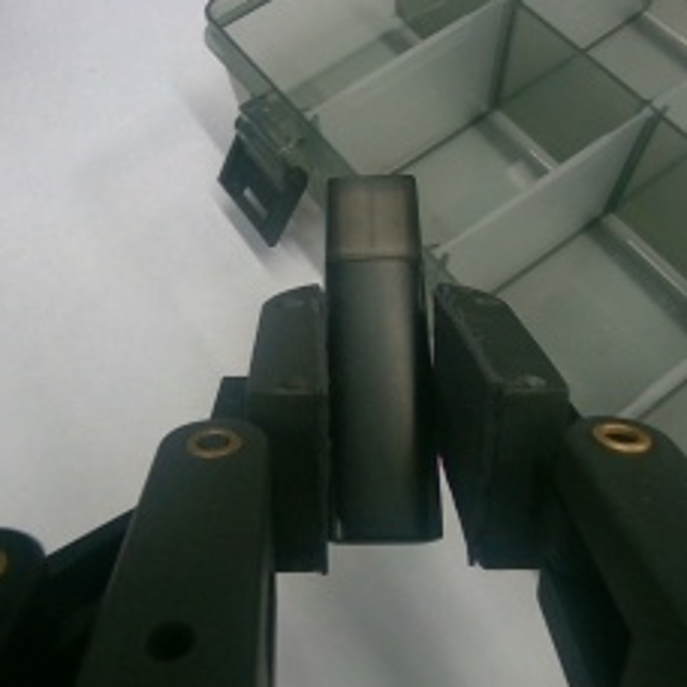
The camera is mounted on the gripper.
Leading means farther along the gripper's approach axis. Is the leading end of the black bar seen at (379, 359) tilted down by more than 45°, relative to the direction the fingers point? No.
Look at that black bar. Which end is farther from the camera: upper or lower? Upper.
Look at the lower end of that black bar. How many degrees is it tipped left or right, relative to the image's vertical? Right by 2°.
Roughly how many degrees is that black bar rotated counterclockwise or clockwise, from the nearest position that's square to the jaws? Counterclockwise by 2°.
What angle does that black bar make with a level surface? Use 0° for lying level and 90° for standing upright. 8°.
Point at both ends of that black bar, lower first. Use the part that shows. (387, 541) and (371, 177)
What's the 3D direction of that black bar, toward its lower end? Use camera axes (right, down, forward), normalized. (0.03, 0.96, -0.26)
